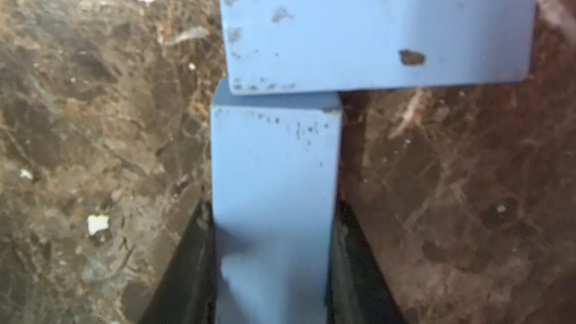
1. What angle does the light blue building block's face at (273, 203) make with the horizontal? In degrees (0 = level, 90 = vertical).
1 degree
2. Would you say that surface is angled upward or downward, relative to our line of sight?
down
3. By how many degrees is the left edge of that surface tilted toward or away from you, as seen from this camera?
3 degrees away
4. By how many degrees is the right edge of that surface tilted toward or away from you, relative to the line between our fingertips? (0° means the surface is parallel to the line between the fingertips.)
2 degrees toward
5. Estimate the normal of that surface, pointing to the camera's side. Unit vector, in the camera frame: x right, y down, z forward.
[0.00, 0.58, -0.81]
